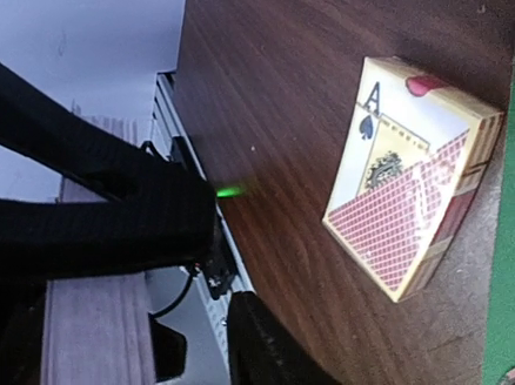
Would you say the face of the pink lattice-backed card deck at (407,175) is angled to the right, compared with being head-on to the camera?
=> No
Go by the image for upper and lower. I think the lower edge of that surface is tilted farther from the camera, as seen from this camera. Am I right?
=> Yes
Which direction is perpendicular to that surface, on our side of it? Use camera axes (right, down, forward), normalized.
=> (-0.87, 0.15, -0.47)
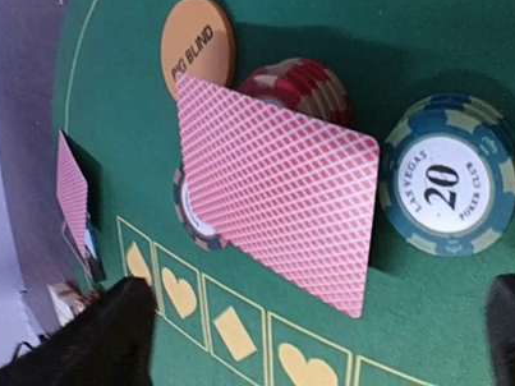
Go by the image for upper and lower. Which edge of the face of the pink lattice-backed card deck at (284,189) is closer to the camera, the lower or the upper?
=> Upper
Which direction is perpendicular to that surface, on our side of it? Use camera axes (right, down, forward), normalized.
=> (-0.72, 0.37, -0.58)
